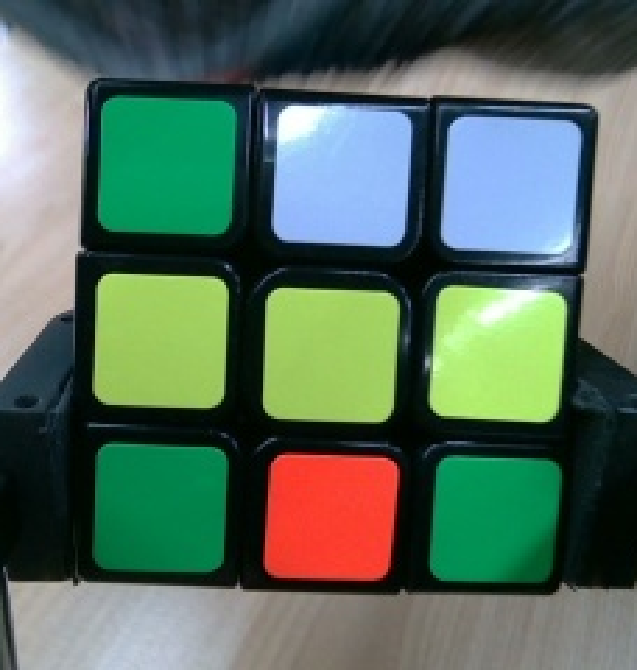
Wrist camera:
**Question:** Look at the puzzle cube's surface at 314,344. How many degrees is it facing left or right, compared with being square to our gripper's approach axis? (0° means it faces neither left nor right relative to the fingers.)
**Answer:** 2 degrees left

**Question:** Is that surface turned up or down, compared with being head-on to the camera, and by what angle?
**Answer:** 7 degrees down

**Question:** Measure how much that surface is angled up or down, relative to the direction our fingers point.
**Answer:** 11 degrees up

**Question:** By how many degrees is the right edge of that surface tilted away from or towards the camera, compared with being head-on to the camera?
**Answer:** 5 degrees away from the camera

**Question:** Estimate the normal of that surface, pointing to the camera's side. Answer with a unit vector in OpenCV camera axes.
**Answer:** x=0.10, y=0.11, z=-0.99

